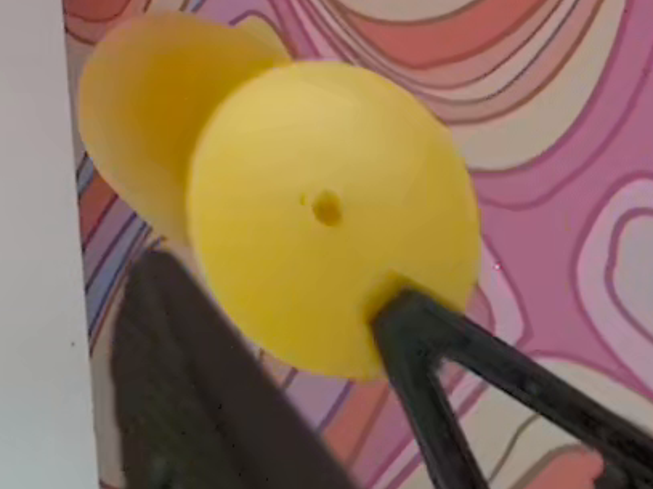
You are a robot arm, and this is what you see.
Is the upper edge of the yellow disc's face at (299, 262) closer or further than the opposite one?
closer

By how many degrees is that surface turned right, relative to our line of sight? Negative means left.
18

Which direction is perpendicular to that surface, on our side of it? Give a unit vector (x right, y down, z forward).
[0.31, 0.23, -0.92]

